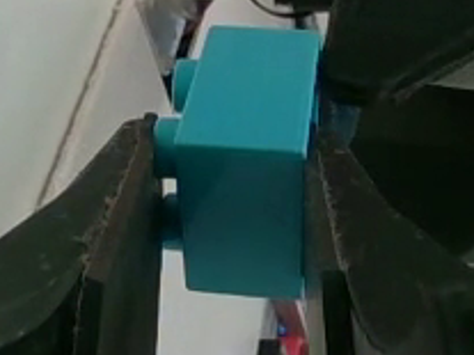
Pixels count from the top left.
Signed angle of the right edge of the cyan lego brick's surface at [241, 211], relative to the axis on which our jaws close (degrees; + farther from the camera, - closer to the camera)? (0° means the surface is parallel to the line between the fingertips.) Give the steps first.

Normal (right, down, forward): (-0.12, 0.65, -0.75)
Line between the fingertips: (1.00, -0.01, -0.04)
Result: -5

